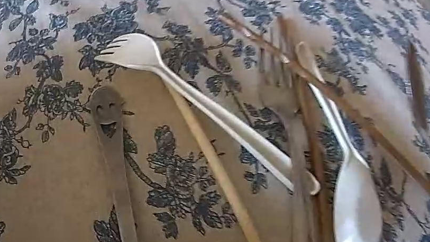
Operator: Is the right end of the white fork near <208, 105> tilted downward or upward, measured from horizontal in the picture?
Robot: downward
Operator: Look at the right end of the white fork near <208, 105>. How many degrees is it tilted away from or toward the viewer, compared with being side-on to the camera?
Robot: 4° toward the viewer
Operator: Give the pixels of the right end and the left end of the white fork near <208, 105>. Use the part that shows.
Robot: <298, 183> and <112, 34>
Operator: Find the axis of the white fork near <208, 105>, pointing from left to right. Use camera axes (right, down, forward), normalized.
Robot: (0.77, 0.63, -0.02)
